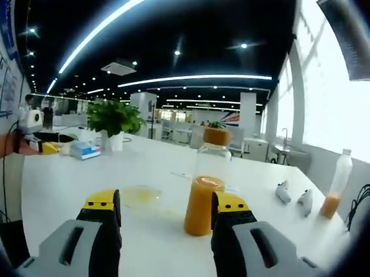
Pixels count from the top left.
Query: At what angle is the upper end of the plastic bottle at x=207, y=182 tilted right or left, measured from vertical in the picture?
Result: Right by 14°
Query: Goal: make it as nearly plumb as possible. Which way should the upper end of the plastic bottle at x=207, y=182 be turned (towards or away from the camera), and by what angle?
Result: Turn it towards the camera by 3°
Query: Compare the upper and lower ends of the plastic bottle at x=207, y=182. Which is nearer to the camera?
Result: The upper end
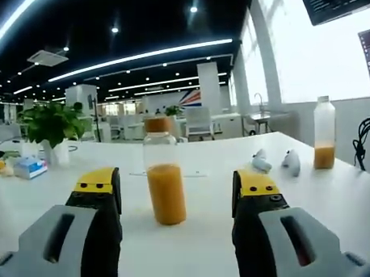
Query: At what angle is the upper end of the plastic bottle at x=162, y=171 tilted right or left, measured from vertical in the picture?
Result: Left by 9°
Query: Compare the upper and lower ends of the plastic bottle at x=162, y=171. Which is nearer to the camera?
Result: The upper end
